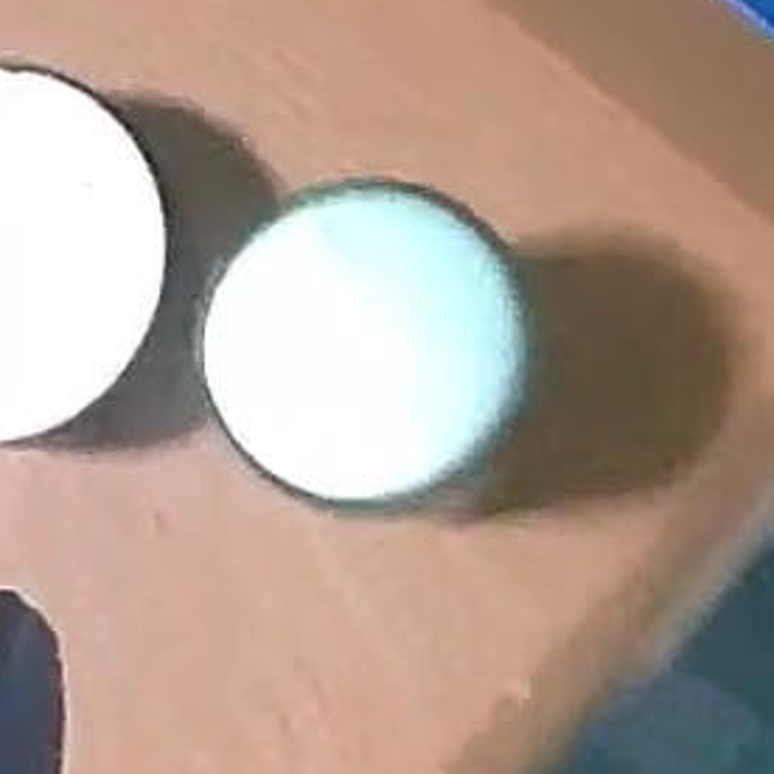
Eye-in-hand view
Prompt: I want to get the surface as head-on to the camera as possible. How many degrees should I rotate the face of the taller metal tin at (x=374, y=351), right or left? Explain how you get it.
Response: Normal (right, down, forward): x=-0.12, y=-0.08, z=-0.99
Result: turn it right by 7 deg

